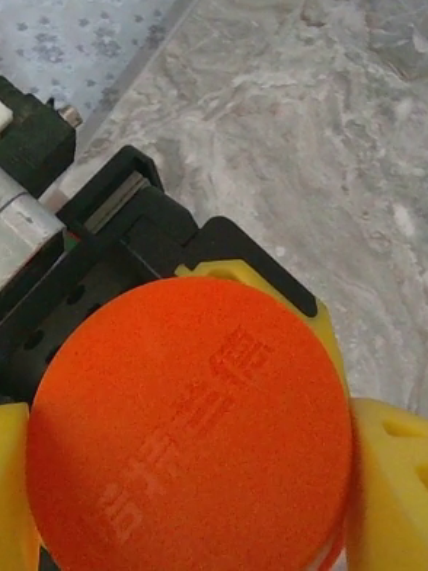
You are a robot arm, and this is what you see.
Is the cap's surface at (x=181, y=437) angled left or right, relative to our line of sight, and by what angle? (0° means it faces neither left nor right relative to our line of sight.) left by 6°
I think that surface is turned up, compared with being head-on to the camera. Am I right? yes
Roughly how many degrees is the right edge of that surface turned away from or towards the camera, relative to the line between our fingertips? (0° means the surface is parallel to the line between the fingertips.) towards the camera by 5°
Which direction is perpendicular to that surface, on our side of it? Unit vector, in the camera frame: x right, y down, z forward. x=-0.05, y=-0.42, z=-0.91
